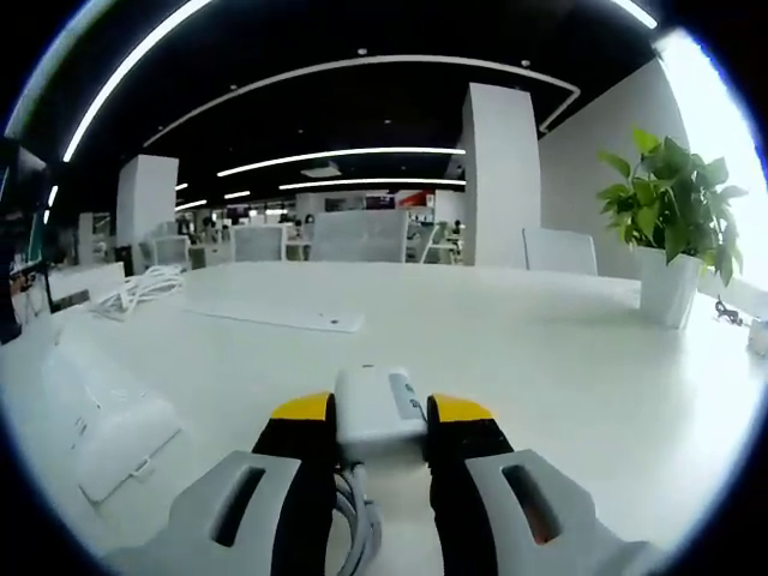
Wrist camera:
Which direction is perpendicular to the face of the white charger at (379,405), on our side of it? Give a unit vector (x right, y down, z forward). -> (0.00, -0.97, -0.26)
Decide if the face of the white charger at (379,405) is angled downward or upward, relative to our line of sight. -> Upward.
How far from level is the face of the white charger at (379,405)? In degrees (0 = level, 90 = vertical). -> 2 degrees.
